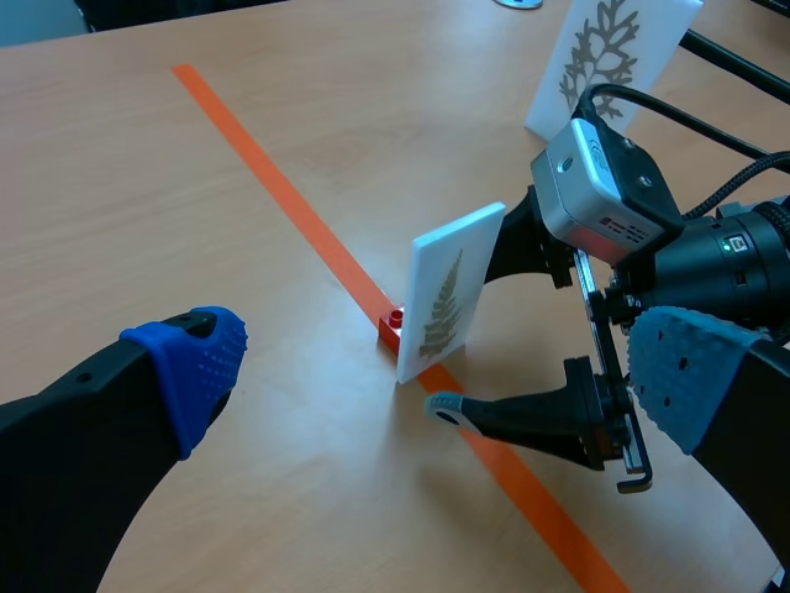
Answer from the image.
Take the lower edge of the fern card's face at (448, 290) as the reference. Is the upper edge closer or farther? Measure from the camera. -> closer
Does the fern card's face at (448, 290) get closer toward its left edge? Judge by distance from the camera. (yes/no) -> yes
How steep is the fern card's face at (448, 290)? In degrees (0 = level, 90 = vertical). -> 85°
